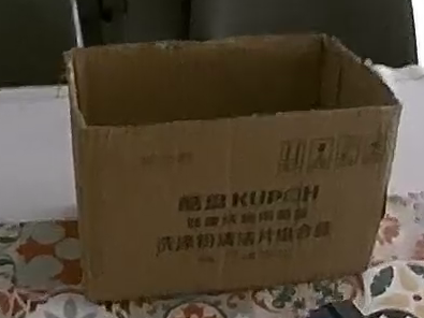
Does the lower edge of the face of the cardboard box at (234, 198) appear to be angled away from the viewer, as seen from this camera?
Yes.
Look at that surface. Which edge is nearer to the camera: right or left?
Left.
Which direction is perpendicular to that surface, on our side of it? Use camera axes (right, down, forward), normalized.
x=0.19, y=0.53, z=-0.82
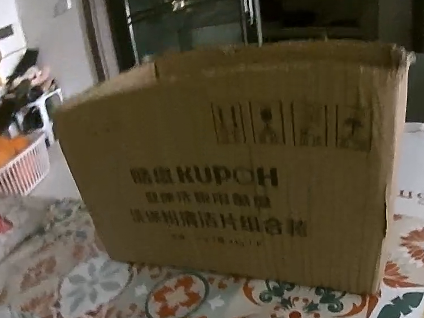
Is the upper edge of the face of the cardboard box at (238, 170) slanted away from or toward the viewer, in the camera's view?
Toward.
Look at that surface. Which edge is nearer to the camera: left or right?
Right.
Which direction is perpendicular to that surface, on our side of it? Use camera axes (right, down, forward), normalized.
x=-0.42, y=0.45, z=-0.79
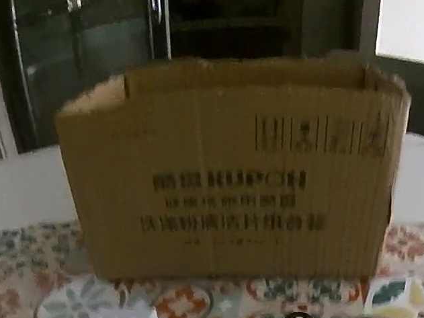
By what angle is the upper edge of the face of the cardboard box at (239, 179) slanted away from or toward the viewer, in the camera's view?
Toward by 27°.
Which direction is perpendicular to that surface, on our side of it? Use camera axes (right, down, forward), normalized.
x=-0.19, y=0.41, z=-0.89
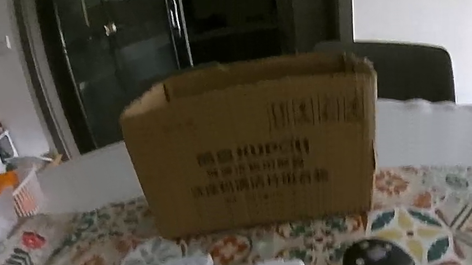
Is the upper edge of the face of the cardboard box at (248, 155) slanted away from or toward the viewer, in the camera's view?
Toward.
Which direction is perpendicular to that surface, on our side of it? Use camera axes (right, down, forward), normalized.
x=-0.13, y=0.41, z=-0.90
